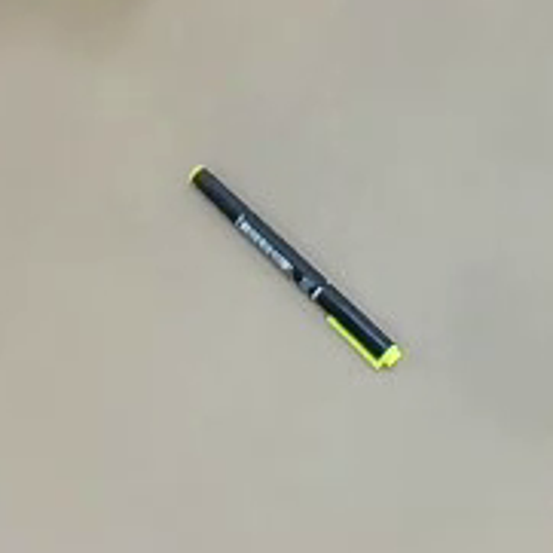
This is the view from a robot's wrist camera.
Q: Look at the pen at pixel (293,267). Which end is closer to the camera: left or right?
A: Right
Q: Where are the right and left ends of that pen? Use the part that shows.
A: (394,363) and (193,170)
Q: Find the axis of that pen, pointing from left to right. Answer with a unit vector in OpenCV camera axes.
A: [0.70, 0.68, -0.21]
